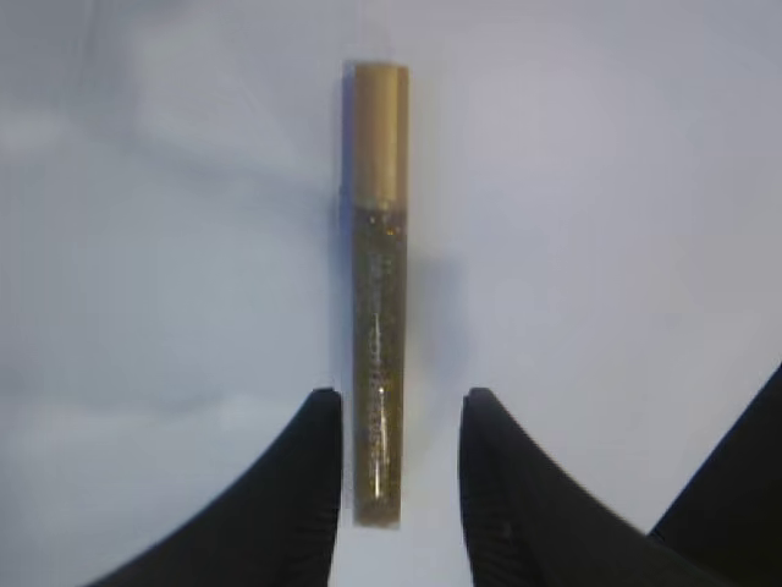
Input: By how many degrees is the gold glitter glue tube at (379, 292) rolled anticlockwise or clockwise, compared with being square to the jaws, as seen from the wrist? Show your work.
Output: Ends: upper (380, 64); lower (379, 526)
Axis, lower to upper (right, down, forward): x=0.01, y=-0.93, z=-0.36
Fingers: x=0.01, y=-0.39, z=0.92
Result: 0 degrees
